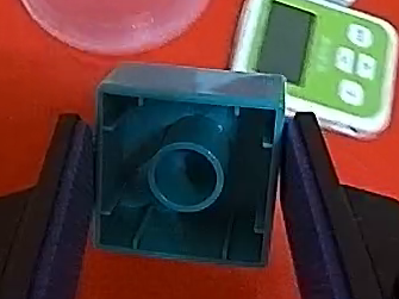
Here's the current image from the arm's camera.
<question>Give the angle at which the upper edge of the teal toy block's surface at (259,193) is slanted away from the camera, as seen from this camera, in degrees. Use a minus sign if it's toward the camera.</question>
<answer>-22</answer>
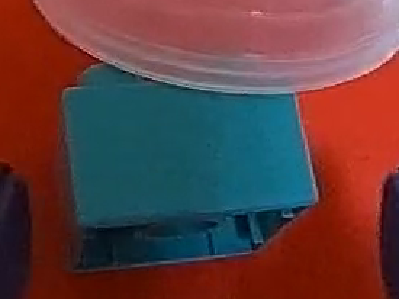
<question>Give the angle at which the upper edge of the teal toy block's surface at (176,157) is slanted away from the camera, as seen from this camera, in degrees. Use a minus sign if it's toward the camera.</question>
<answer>18</answer>
